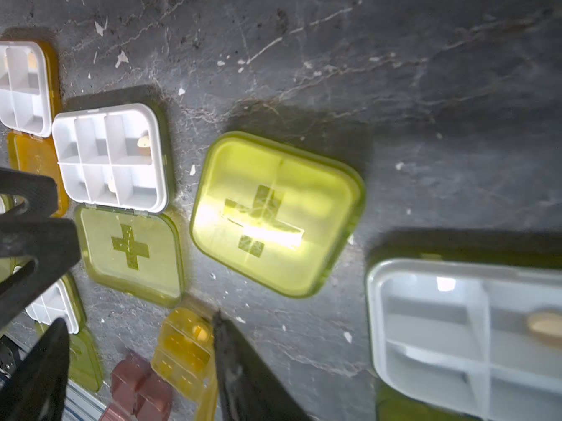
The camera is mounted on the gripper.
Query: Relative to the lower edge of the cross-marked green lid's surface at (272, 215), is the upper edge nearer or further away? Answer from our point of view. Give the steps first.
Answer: Normal (right, down, forward): x=-0.15, y=0.39, z=-0.91
Result: nearer
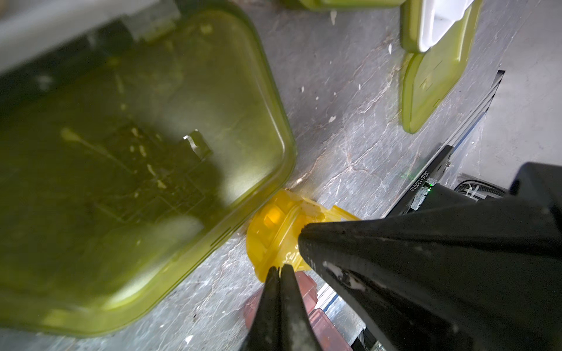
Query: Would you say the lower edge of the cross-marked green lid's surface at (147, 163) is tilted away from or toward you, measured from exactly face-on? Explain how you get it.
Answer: Normal (right, down, forward): x=0.61, y=0.46, z=-0.65
Result: away from me
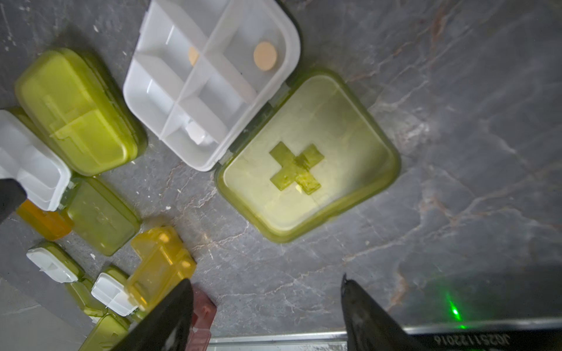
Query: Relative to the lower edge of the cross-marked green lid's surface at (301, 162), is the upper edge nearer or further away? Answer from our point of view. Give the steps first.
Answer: Normal (right, down, forward): x=-0.21, y=0.47, z=-0.86
Result: nearer
